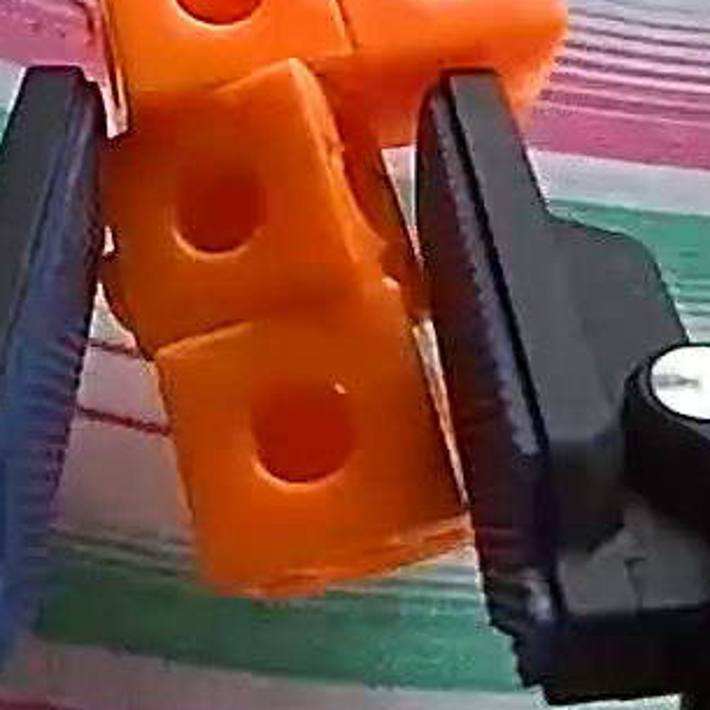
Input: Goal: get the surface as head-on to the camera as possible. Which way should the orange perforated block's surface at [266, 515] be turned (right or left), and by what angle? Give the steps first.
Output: Normal (right, down, forward): x=0.07, y=-0.04, z=-1.00
Result: 0 degrees
